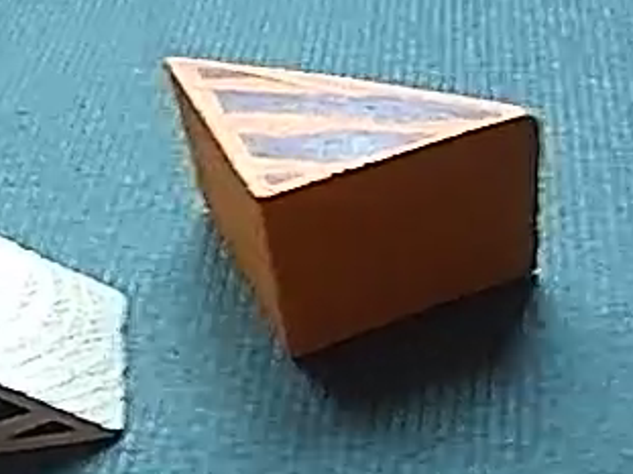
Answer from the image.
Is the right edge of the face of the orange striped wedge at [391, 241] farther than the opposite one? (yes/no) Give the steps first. Normal (right, down, forward): (0.36, 0.56, -0.75)
Result: yes
